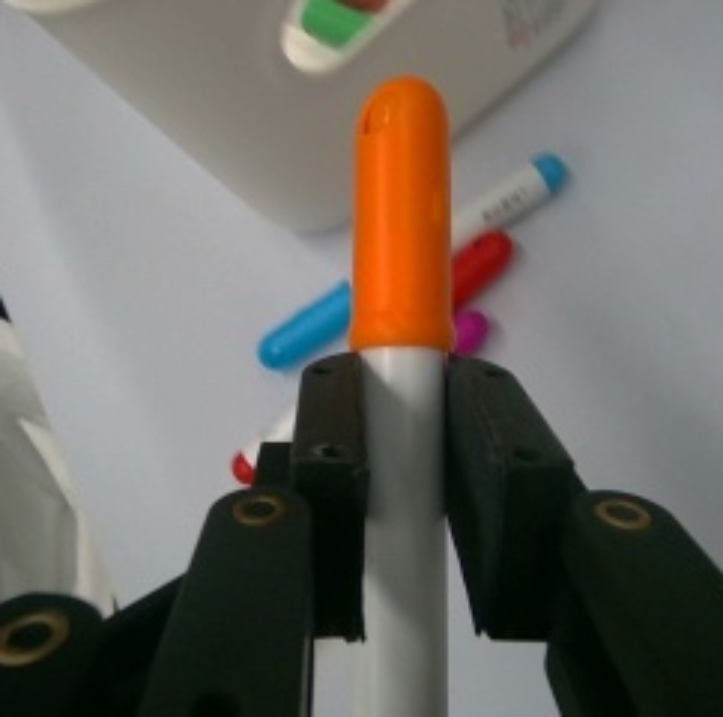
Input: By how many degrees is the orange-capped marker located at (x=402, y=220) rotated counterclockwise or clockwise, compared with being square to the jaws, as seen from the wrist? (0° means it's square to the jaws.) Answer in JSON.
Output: {"direction": "none", "degrees": 0}
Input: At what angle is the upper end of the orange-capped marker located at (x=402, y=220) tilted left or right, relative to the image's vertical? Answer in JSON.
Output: {"direction": "left", "degrees": 1}
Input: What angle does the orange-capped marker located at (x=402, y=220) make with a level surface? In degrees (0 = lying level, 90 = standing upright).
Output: 3 deg
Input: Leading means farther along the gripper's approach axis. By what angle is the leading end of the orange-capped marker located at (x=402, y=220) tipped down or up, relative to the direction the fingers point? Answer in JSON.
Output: {"direction": "up", "degrees": 61}
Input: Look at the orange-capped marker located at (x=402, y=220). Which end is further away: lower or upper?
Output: Upper
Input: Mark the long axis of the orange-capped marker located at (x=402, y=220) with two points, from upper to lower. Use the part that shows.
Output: (x=399, y=79) and (x=405, y=351)
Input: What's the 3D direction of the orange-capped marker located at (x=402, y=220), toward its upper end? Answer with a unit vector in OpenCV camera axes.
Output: [0.00, -0.98, 0.20]
